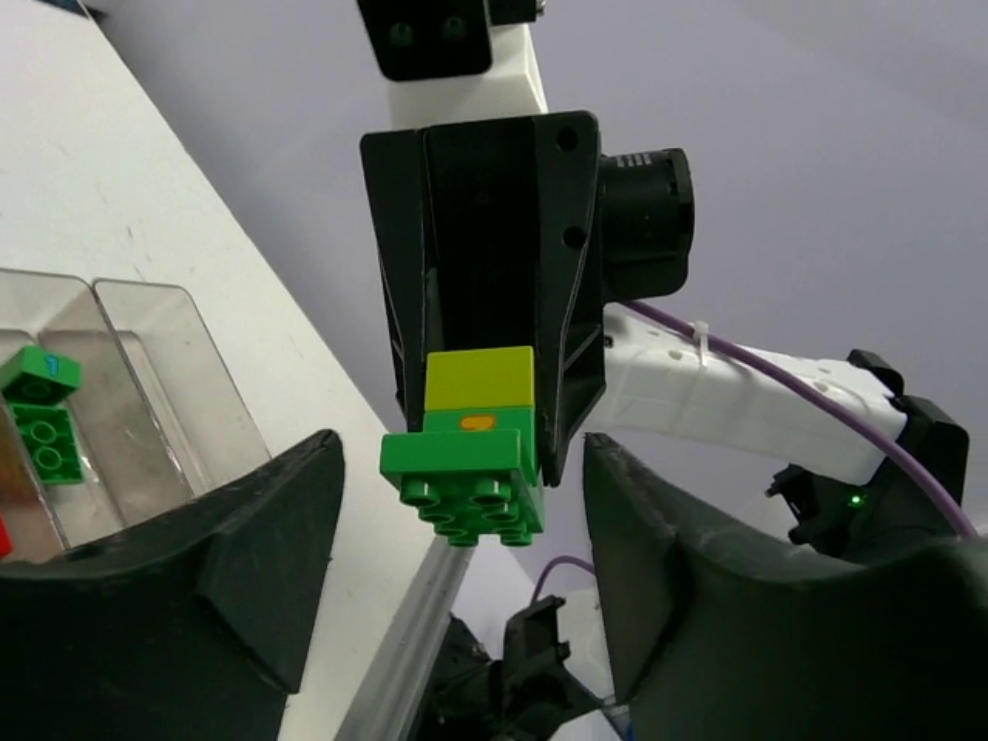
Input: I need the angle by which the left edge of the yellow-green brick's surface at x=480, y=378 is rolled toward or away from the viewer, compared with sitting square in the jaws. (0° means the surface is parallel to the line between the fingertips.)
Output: 8° away from the viewer
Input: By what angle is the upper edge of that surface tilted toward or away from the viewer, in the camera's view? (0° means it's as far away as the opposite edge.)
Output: 28° away from the viewer
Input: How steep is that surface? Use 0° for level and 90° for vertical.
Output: 68°
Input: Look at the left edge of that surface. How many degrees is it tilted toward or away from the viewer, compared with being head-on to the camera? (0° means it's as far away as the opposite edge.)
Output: 10° away from the viewer
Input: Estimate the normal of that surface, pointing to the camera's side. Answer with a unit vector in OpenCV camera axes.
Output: (-0.14, -0.48, -0.87)
